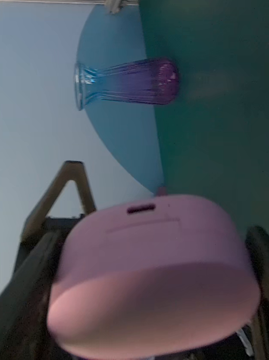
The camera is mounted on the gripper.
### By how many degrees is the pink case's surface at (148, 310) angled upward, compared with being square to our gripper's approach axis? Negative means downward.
2

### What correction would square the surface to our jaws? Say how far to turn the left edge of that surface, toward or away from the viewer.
turn it away from the viewer by 5°

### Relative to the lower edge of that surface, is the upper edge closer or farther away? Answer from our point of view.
closer

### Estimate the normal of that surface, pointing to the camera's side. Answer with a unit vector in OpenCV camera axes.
x=0.06, y=0.66, z=-0.75

